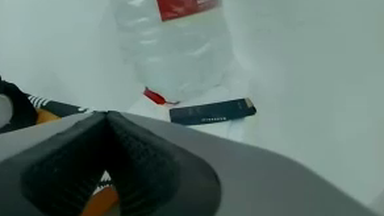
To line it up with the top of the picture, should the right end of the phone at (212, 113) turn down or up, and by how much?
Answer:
Turn it 7 deg down
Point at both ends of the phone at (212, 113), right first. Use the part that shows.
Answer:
(255, 106) and (170, 117)
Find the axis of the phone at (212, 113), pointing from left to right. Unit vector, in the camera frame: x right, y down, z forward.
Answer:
(0.99, -0.11, -0.07)
